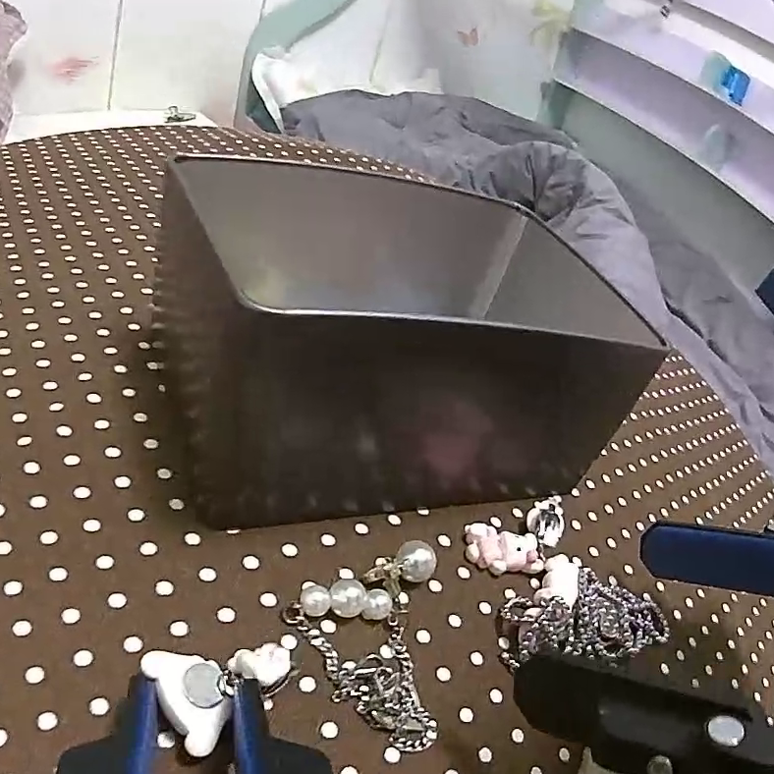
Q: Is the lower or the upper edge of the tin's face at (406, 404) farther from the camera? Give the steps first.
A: Normal (right, down, forward): [0.40, 0.65, -0.65]
Result: Lower.
